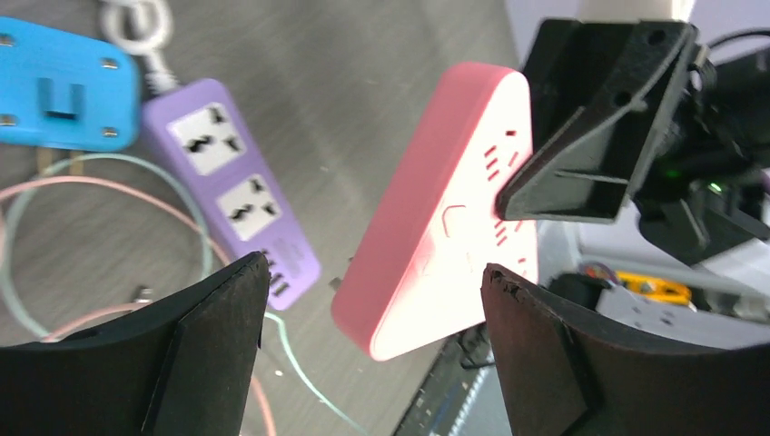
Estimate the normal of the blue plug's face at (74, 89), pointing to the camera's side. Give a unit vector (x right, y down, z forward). (0.72, 0.10, -0.69)
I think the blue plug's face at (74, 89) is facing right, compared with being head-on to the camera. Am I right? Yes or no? Yes
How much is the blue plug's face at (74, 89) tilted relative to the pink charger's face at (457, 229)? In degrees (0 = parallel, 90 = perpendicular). 16 deg
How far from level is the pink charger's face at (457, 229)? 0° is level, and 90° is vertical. 16 deg
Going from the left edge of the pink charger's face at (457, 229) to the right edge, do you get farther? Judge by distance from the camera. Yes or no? Yes
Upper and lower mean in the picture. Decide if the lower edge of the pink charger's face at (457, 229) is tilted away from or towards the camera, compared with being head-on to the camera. Away
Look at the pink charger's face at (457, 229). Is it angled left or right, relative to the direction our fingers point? Right
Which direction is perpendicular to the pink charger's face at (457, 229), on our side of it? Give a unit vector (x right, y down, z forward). (0.61, 0.35, -0.71)
